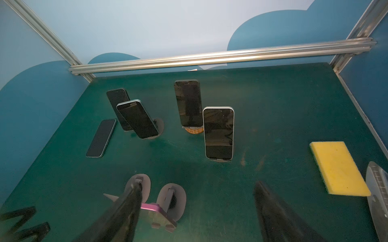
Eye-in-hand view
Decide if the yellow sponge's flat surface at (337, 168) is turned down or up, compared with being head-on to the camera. Up.
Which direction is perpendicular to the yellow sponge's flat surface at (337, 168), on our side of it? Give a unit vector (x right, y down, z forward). (-0.22, -0.51, -0.83)
